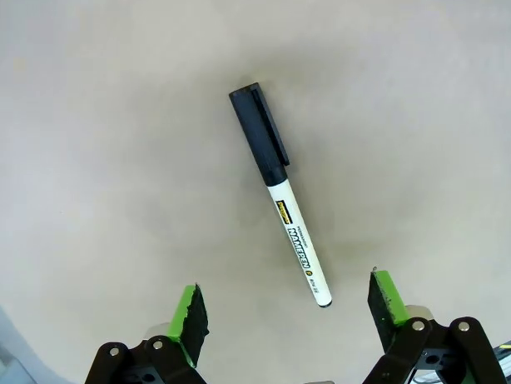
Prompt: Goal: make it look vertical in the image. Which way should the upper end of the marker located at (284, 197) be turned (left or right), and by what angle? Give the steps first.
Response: Ends: upper (241, 88); lower (325, 307)
Result: turn it right by 21 degrees

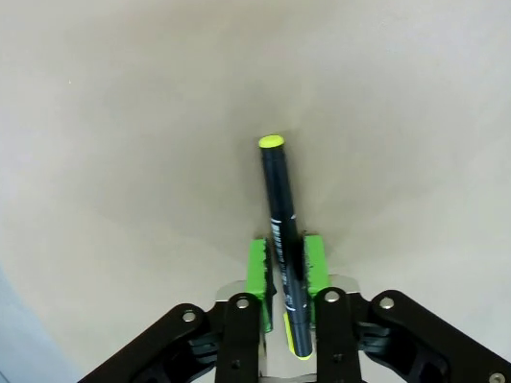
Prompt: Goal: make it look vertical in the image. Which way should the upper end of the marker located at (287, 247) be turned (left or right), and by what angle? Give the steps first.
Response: Ends: upper (271, 135); lower (303, 359)
Result: turn it right by 8 degrees

